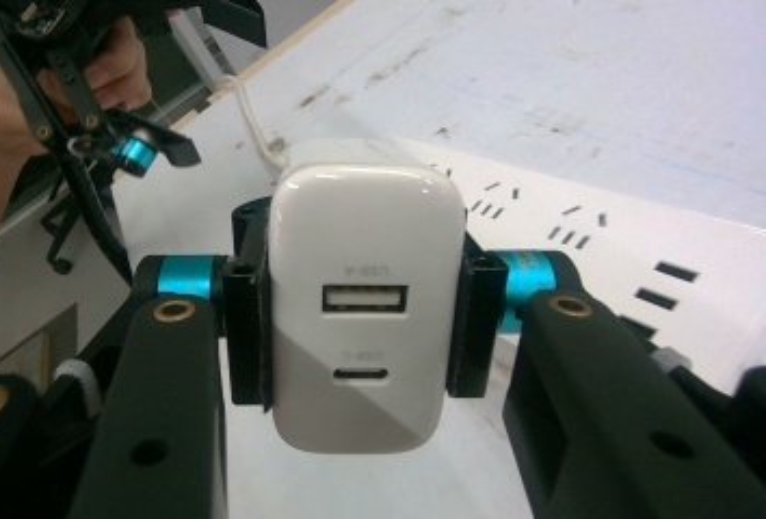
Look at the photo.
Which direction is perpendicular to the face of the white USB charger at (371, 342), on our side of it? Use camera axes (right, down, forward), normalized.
(0.13, 0.28, -0.95)
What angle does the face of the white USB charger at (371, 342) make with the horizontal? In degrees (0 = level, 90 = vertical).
62 degrees
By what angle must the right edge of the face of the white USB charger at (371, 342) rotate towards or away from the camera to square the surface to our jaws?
Turn it 2 degrees away from the camera
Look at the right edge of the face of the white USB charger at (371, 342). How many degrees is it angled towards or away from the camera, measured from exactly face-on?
7 degrees away from the camera
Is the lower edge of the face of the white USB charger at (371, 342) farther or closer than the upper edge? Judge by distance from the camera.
Farther
